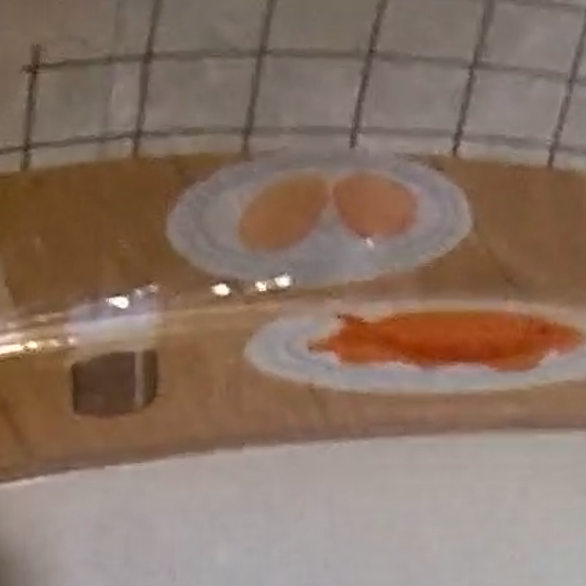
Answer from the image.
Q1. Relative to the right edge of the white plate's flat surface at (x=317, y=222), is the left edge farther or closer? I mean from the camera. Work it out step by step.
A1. Normal (right, down, forward): x=0.19, y=0.23, z=-0.96
Result: Closer.

